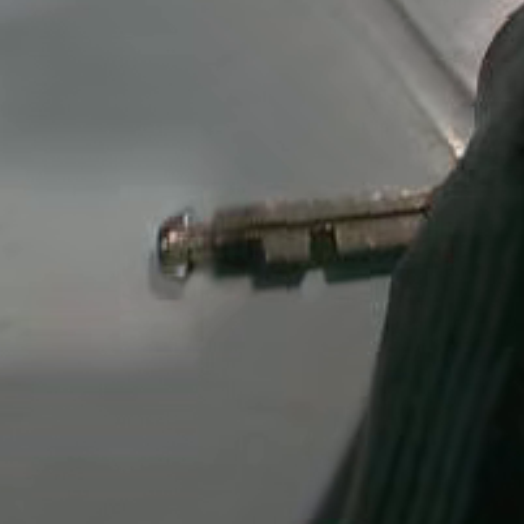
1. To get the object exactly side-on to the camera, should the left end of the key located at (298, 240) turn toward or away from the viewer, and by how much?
turn it toward the viewer by 3°
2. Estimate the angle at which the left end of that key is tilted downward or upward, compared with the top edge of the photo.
downward by 4°
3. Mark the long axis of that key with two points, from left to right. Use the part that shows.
(154, 251) and (435, 231)
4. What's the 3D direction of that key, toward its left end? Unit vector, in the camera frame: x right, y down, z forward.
[-1.00, 0.04, 0.09]
